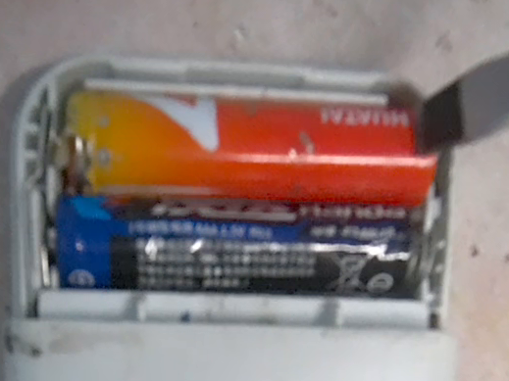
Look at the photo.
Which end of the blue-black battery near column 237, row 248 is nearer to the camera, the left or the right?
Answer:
the left end
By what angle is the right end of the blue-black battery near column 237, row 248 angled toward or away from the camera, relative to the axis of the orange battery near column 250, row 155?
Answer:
away from the camera by 1 degree
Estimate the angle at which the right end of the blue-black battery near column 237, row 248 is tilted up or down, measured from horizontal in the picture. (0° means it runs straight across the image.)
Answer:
down by 1 degree
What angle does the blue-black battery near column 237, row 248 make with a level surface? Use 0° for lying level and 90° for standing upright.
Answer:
3 degrees
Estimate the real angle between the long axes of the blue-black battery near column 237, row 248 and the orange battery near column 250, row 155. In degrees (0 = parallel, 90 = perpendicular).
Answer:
1 degree
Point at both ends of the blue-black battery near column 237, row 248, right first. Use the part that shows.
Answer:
column 423, row 252 and column 52, row 244
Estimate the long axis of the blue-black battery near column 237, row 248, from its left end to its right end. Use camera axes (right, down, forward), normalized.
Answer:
x=0.99, y=0.04, z=0.16
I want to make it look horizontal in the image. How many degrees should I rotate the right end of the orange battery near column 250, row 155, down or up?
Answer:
turn it up by 1 degree
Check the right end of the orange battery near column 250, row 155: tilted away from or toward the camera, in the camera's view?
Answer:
away from the camera
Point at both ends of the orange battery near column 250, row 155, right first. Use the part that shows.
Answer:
column 437, row 160 and column 66, row 151
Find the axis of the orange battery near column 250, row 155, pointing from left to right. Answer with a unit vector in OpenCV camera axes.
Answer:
x=0.99, y=0.03, z=0.14
